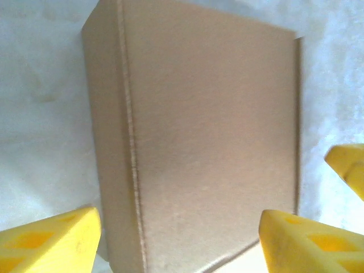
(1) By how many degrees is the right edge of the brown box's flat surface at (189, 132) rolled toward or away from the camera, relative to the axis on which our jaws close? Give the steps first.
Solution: Normal (right, down, forward): [0.60, 0.08, -0.79]
Line between the fingertips: [1.00, 0.01, 0.01]
Result: 36° away from the camera
